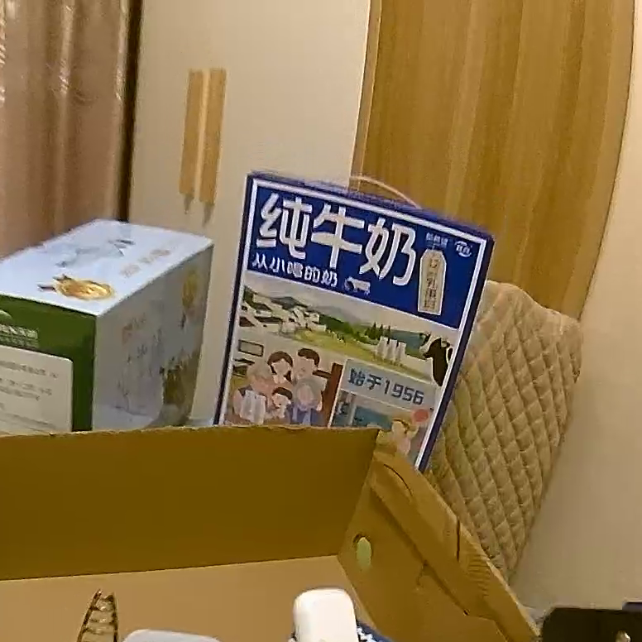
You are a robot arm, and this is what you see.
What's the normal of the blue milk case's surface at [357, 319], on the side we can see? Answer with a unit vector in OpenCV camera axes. [-0.14, 0.28, -0.95]
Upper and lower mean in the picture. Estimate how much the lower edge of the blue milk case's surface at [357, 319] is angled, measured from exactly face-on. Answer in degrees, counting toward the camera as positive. -16
